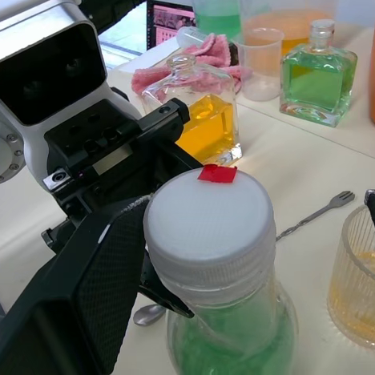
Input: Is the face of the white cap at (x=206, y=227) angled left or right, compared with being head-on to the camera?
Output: Left.
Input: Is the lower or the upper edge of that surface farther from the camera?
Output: The upper edge.
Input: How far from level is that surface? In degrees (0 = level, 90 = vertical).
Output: 1°.
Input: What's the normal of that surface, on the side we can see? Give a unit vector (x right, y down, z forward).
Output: x=-0.19, y=-0.71, z=-0.68
